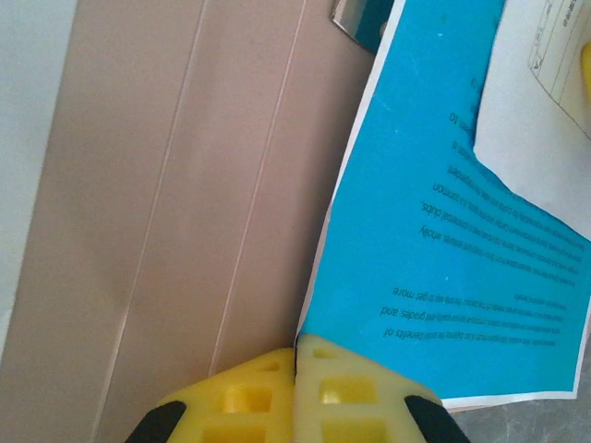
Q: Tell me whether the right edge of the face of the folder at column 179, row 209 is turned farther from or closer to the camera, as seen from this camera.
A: Farther
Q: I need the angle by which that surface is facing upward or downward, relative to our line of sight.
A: 9 degrees down
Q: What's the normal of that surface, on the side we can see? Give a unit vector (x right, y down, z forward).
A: [0.53, 0.18, -0.83]
